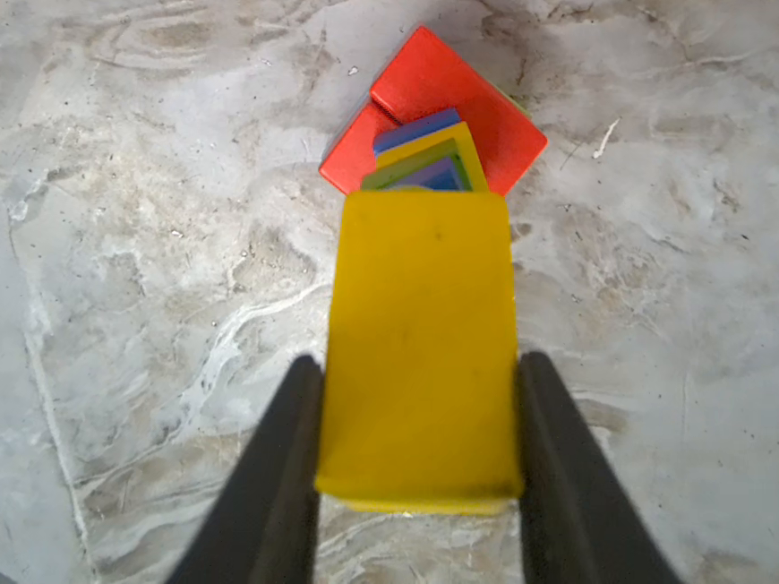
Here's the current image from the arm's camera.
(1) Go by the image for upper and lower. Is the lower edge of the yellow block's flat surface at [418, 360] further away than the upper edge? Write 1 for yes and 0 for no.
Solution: 0
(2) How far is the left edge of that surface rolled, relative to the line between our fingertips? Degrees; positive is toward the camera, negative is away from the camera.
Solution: -1
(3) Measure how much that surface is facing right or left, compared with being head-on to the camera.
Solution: 0 degrees
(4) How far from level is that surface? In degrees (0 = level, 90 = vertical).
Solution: 44 degrees
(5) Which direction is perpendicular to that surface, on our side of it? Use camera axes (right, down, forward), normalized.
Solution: [-0.05, -0.30, -0.95]
